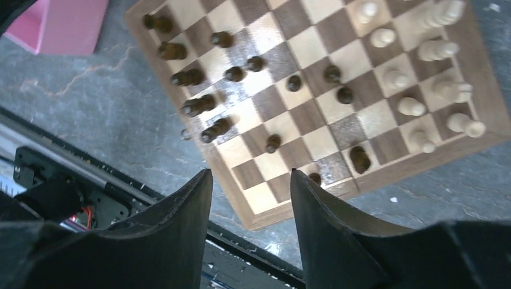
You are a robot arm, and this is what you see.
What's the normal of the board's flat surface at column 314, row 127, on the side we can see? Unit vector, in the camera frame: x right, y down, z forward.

x=-0.21, y=0.29, z=-0.93

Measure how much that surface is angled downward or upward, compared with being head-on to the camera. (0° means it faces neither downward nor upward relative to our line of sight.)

13° downward

